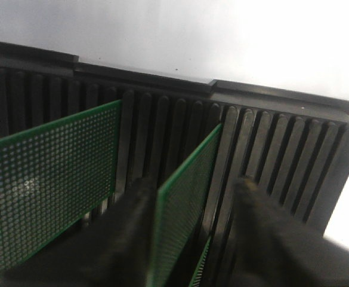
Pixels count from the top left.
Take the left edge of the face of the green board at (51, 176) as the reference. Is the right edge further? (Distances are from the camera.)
Yep.
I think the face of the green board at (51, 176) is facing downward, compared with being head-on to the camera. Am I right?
Yep.
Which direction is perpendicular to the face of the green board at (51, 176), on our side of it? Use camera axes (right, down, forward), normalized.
[0.89, 0.31, -0.35]
